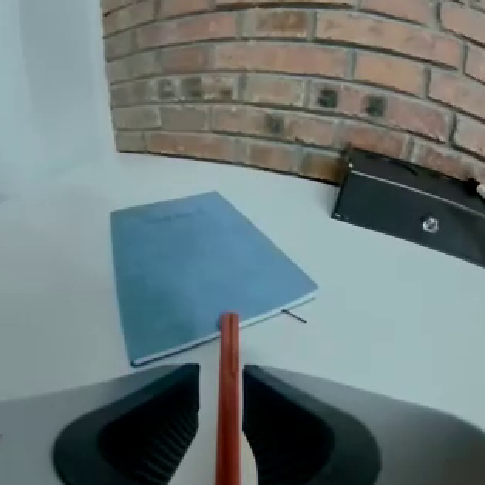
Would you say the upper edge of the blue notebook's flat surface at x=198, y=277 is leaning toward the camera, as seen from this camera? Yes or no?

No

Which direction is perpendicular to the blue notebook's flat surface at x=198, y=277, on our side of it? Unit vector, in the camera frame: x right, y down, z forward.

[0.05, -0.81, -0.58]

